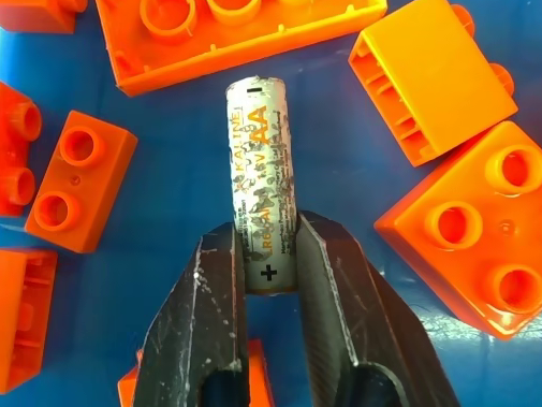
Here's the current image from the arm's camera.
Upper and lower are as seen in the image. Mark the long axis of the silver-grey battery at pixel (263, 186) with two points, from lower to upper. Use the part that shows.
(270, 293) and (255, 76)

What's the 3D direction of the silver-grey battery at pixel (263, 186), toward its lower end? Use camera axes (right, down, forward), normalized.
[0.07, 0.99, -0.14]

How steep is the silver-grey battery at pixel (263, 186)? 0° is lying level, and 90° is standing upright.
5°

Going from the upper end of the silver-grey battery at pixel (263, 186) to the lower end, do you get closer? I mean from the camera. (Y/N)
Y

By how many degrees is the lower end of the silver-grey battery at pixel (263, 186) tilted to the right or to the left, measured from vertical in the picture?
Right by 4°

